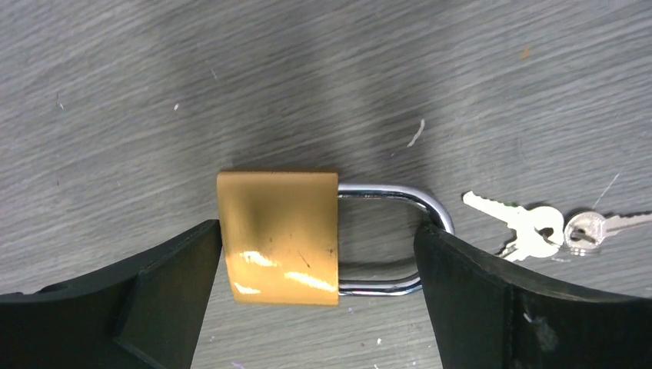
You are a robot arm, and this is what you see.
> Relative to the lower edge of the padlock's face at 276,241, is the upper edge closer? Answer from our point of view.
yes
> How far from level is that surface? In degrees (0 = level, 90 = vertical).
6 degrees
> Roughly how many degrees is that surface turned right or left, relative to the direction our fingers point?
5 degrees left
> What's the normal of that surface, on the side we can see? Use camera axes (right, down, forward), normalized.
x=-0.06, y=0.24, z=-0.97
